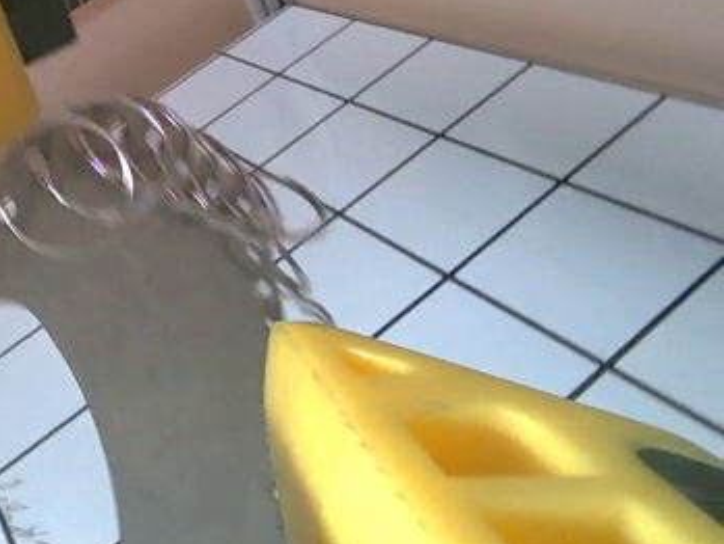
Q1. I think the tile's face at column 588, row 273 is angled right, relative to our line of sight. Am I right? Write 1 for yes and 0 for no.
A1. 0

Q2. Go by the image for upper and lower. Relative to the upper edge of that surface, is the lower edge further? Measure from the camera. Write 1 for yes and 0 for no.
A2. 0

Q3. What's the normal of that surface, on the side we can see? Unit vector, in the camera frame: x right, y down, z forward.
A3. [-0.26, -0.69, -0.68]

